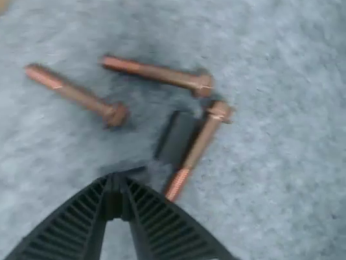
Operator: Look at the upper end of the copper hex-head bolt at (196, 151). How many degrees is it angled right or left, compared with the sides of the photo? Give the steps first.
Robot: Ends: upper (226, 102); lower (167, 198)
Result: right by 31°
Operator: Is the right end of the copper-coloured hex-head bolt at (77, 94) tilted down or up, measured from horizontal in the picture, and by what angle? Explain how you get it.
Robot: Ends: right (124, 120); left (26, 65)
Result: down by 29°
